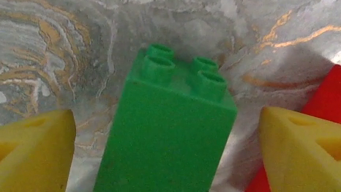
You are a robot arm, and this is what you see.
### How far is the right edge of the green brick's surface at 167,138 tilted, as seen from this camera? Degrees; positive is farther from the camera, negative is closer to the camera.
1

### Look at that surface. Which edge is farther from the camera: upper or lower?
the lower edge

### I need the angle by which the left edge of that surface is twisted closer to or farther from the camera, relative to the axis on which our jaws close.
1 degree closer to the camera

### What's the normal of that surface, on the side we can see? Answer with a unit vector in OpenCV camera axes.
x=0.03, y=0.38, z=-0.92

